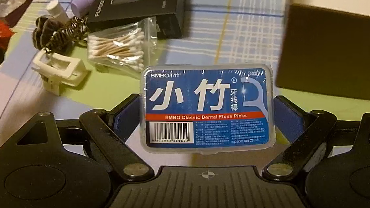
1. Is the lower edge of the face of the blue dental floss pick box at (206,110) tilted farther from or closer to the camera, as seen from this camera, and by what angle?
5° closer.
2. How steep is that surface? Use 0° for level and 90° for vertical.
19°.
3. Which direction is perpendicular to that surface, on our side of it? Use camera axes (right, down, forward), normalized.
(-0.05, -0.12, -0.99)
